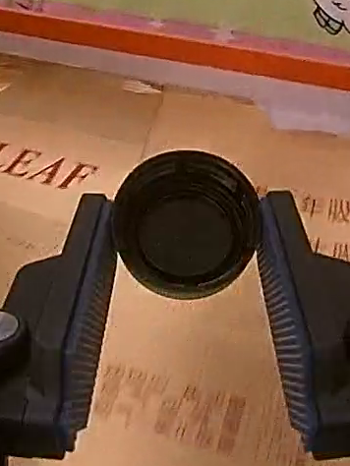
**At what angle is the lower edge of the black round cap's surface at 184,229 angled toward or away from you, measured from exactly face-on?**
away by 6 deg

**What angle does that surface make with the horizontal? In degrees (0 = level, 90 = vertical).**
23 deg

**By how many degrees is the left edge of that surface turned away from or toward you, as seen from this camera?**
away by 8 deg

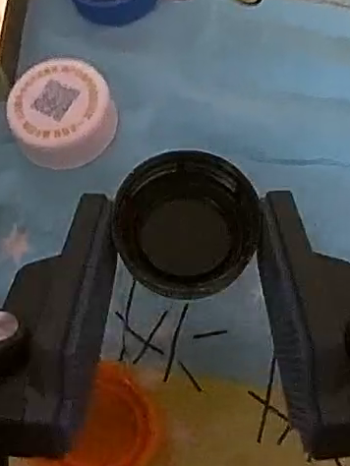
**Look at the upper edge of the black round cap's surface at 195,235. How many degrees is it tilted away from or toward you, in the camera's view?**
toward by 1 deg

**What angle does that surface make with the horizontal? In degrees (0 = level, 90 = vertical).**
23 deg

